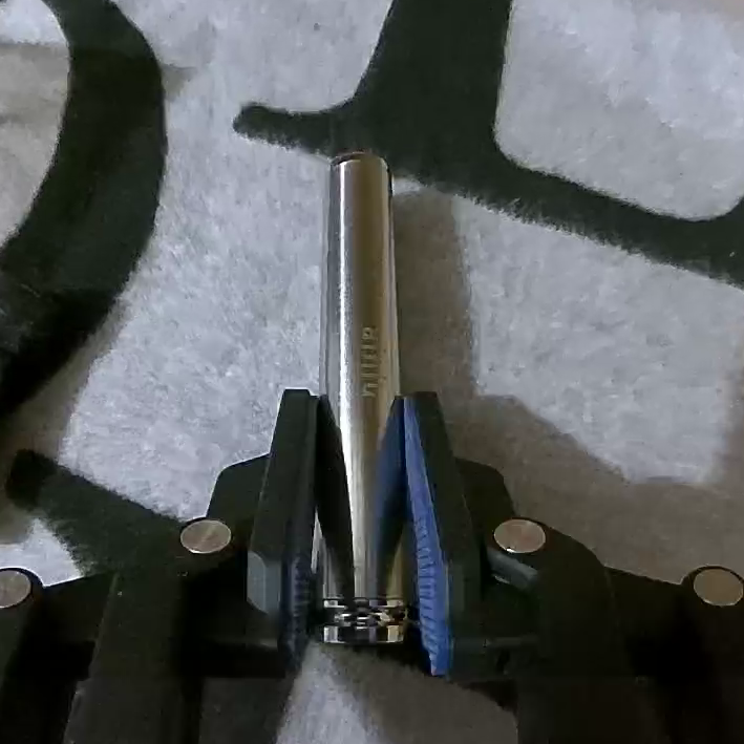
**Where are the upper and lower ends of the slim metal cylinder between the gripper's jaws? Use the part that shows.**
357,153 and 363,643

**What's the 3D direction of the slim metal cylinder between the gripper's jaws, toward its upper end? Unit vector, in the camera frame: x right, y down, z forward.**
x=-0.02, y=-0.88, z=0.48

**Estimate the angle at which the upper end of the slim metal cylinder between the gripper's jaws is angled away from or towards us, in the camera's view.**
away by 30°

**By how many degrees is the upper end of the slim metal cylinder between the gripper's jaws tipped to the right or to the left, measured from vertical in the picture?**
left by 1°

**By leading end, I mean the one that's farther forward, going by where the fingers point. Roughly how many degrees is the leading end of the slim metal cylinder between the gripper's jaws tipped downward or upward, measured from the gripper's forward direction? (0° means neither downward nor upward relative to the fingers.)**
up by 37°

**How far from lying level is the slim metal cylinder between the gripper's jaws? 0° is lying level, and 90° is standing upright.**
5°

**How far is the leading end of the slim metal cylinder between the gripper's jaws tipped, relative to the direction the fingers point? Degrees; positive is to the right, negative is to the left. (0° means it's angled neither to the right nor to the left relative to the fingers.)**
0

